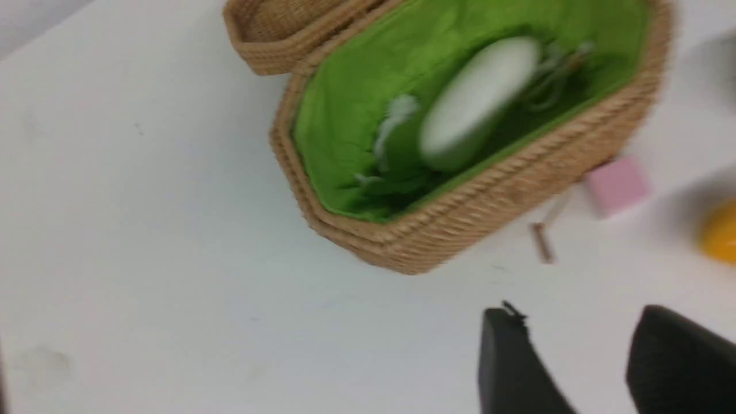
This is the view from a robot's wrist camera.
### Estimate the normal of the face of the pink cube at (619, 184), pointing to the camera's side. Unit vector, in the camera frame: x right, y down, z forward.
(-0.29, -0.16, -0.94)

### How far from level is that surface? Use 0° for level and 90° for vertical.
4°.

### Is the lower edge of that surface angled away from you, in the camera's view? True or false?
False.

